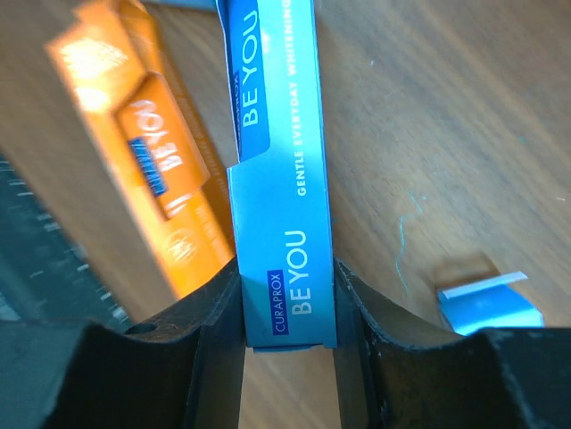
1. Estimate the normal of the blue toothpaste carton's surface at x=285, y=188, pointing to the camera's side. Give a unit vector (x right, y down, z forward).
[-0.09, 0.03, -1.00]
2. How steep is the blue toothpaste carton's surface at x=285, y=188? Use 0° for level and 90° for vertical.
7°
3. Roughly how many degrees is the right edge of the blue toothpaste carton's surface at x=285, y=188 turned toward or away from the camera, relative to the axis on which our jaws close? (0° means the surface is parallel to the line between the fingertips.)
Toward by 4°
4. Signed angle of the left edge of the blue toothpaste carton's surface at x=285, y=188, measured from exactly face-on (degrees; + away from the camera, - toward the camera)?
5
